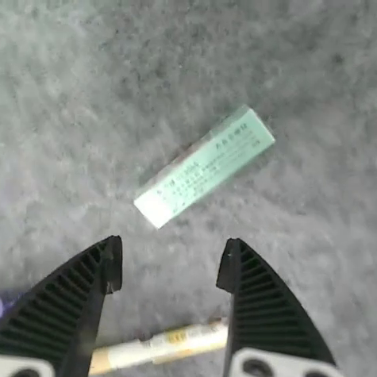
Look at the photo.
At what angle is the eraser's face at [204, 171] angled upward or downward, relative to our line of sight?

13° downward.

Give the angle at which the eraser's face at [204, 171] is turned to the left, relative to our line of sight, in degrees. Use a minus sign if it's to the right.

-3

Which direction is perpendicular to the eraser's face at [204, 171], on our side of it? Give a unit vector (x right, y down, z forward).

(0.01, 0.28, -0.96)

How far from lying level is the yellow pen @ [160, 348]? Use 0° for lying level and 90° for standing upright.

3°.

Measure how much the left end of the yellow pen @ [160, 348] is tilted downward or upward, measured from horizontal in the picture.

13° downward.

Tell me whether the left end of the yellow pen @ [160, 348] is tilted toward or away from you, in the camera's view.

Away from me.

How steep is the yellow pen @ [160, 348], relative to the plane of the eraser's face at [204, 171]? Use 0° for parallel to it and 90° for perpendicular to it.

4°.

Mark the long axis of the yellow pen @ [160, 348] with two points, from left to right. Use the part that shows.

[88, 364] and [230, 332]

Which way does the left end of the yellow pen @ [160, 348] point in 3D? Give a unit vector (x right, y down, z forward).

(-0.93, 0.32, 0.16)

